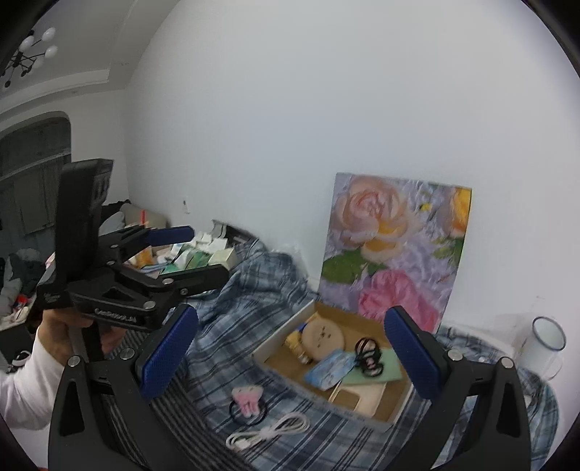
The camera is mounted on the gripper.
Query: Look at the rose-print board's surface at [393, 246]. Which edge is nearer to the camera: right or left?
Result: right
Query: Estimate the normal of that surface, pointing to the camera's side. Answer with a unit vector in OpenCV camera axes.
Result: (-0.68, 0.02, -0.74)
